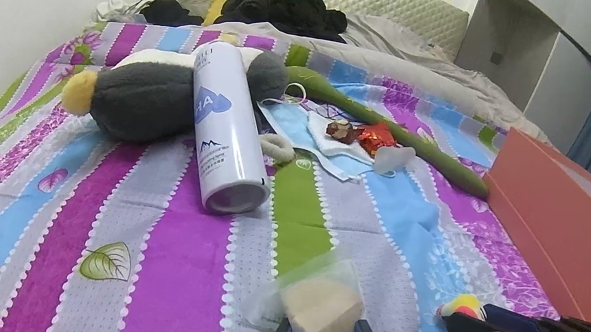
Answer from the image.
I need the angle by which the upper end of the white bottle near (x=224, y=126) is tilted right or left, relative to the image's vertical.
Left by 6°.

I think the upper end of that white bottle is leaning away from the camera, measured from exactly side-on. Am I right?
Yes.

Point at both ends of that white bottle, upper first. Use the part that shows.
(x=219, y=41) and (x=235, y=213)

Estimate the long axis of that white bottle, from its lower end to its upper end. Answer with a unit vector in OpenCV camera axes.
[-0.21, -0.83, 0.51]

